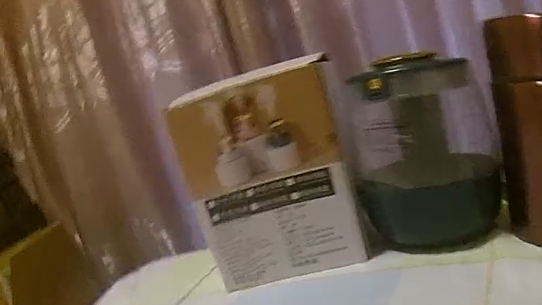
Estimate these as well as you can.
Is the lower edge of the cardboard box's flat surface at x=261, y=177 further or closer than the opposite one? Further.
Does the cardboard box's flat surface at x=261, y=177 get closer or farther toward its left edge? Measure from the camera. Farther.
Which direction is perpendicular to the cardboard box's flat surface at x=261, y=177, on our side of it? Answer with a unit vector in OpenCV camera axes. (-0.19, 0.17, -0.97)
